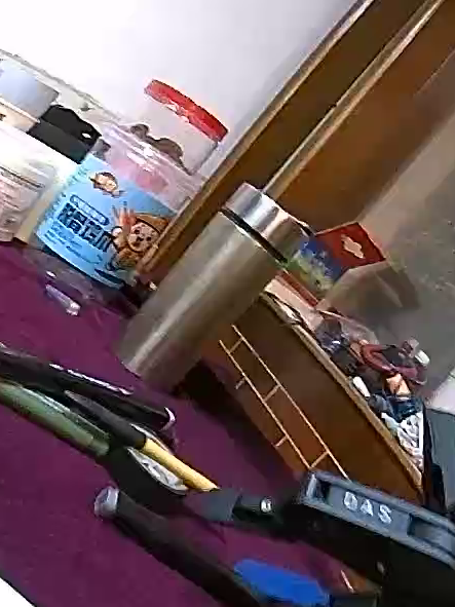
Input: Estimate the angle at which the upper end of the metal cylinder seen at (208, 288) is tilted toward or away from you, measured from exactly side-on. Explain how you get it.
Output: Ends: upper (280, 204); lower (134, 373)
Axis, lower to upper (right, down, forward): x=0.66, y=-0.74, z=-0.08
Result: 5 deg toward
